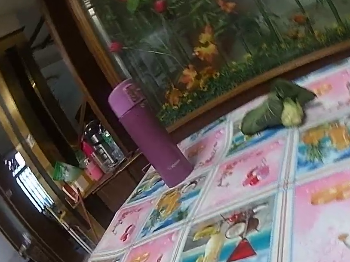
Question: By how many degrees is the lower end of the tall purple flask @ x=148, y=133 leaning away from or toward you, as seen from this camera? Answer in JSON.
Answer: {"direction": "away", "degrees": 6}

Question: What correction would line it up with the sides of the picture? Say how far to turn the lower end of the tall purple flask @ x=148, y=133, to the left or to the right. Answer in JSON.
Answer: {"turn": "left", "degrees": 34}

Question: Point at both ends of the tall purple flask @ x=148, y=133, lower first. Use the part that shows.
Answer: x=182, y=180 and x=117, y=84

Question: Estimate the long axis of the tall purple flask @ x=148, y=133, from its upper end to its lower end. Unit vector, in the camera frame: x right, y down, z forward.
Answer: x=0.56, y=0.81, z=0.16

